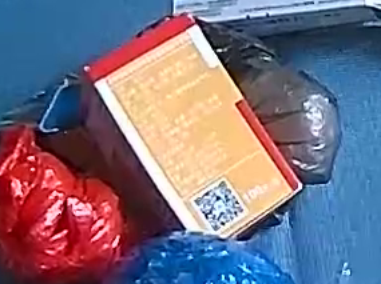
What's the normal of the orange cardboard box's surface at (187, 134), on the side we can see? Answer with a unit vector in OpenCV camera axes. x=0.13, y=-0.26, z=-0.96
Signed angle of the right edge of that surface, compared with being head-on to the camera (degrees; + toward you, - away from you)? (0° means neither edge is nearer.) -7
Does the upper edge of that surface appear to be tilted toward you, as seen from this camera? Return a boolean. False
